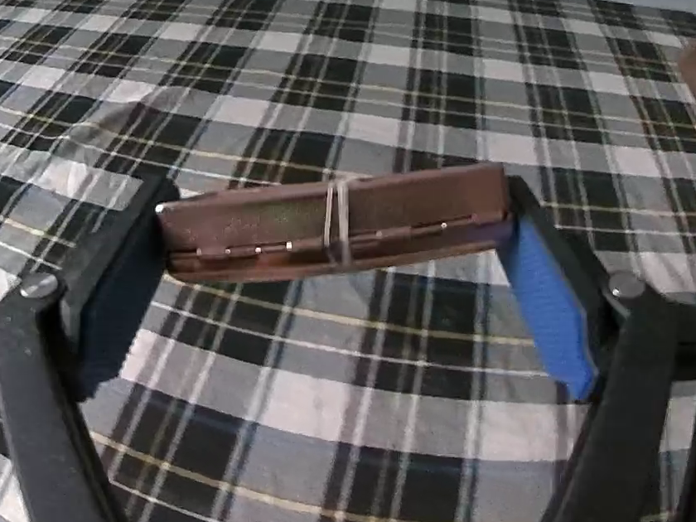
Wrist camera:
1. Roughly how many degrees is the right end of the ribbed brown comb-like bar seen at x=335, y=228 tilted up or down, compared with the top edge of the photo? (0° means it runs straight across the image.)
up by 7°
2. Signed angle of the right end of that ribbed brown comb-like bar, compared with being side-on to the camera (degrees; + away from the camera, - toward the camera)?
-3
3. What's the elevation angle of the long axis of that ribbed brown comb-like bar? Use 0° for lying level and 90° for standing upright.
7°
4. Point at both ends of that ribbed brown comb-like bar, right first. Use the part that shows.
x=509, y=199 and x=159, y=243
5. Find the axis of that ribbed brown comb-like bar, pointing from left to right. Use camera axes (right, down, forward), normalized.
x=0.99, y=-0.13, z=-0.03
